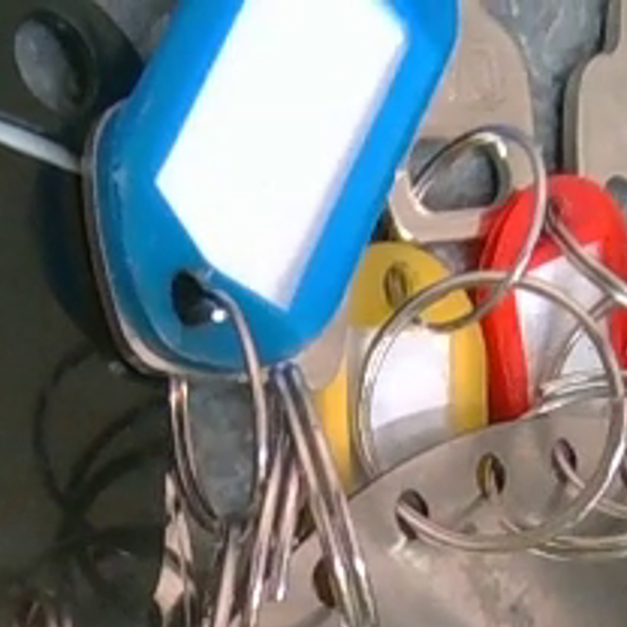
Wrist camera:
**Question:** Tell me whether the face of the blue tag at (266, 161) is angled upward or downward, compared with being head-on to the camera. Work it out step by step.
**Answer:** Normal (right, down, forward): x=0.61, y=-0.18, z=-0.77
Result: Upward

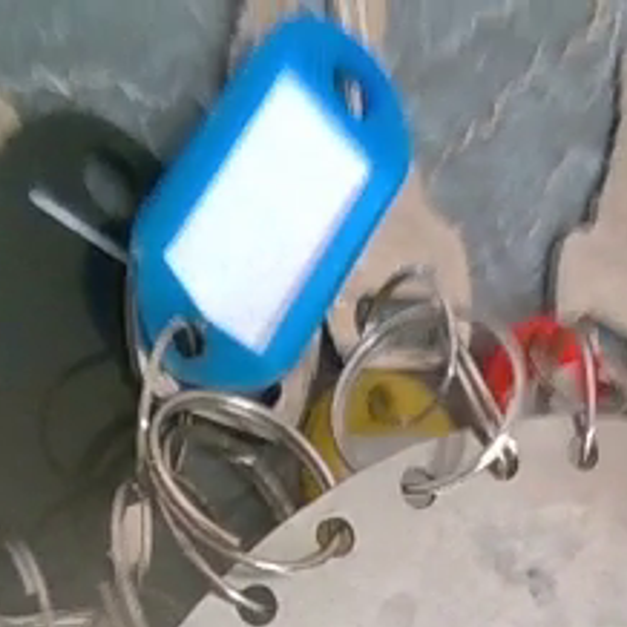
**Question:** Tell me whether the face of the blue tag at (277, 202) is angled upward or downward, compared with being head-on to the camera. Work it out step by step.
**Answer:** Normal (right, down, forward): x=0.58, y=-0.20, z=-0.79
Result: Upward

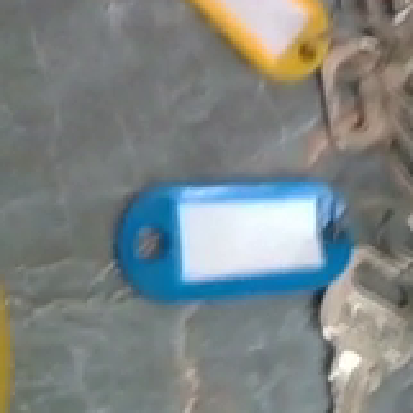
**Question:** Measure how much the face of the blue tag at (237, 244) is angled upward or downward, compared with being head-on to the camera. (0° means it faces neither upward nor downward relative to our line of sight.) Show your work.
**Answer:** Normal (right, down, forward): x=0.40, y=-0.12, z=-0.91
Result: 6° upward

